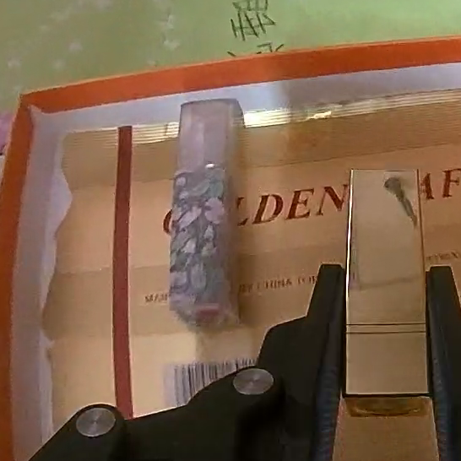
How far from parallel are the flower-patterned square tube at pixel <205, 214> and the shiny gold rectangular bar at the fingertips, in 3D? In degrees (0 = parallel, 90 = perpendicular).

12 degrees

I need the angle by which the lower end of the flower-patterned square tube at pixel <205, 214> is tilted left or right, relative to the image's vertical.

Left by 3 degrees

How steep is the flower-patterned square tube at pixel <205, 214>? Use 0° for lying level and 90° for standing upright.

0 degrees

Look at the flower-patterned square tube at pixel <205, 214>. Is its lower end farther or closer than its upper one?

Closer

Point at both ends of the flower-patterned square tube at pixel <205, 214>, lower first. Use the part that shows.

<202, 329> and <215, 98>

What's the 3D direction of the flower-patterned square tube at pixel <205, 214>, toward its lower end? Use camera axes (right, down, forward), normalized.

[-0.03, 0.91, -0.42]

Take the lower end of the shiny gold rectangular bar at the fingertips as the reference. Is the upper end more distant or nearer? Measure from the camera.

More distant

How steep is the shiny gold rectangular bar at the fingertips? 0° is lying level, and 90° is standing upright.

11 degrees

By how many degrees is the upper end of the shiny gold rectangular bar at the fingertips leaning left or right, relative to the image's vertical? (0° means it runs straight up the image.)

Left by 2 degrees

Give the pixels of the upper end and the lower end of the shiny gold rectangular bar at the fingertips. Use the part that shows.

<380, 168> and <387, 400>

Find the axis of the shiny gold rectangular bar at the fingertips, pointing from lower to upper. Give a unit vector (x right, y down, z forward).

[0.16, -0.81, 0.56]

